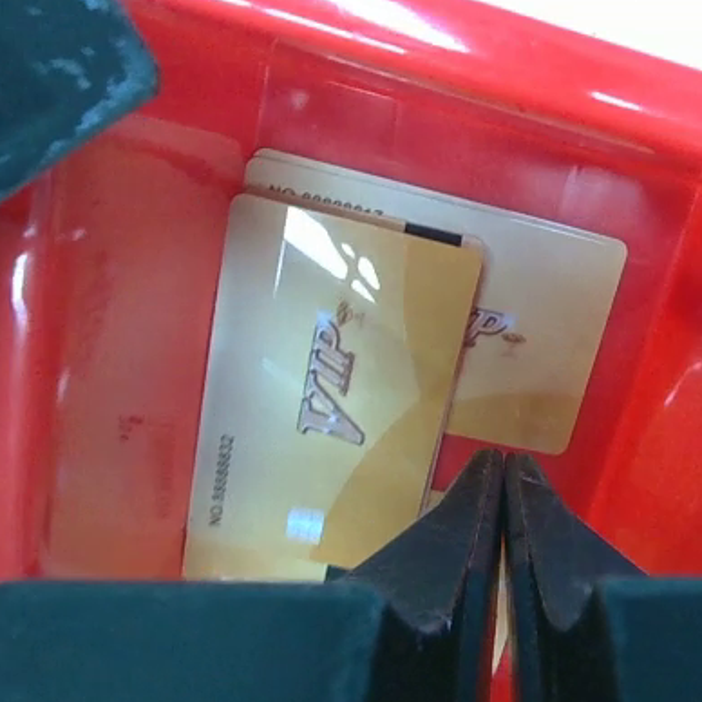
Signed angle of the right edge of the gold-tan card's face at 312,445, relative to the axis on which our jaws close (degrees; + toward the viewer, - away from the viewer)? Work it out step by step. Normal (right, down, forward): (-0.05, 0.37, -0.93)
Line between the fingertips: (0.98, 0.00, -0.22)
Result: -9
